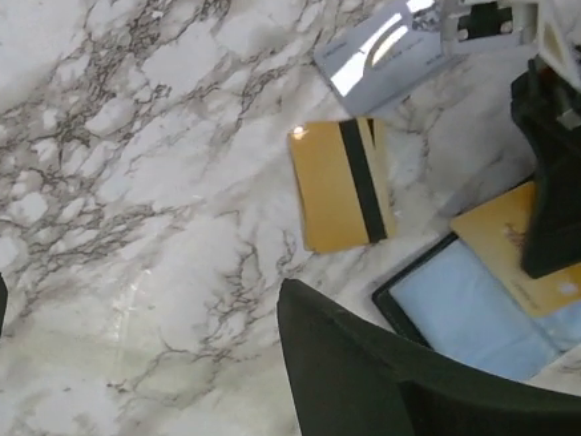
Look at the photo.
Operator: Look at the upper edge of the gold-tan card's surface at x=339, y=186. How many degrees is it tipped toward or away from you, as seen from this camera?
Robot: 6° away from me
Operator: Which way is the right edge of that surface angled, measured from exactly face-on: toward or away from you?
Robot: Away from me
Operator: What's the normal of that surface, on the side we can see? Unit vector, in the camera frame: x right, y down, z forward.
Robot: [0.09, -0.05, -0.99]
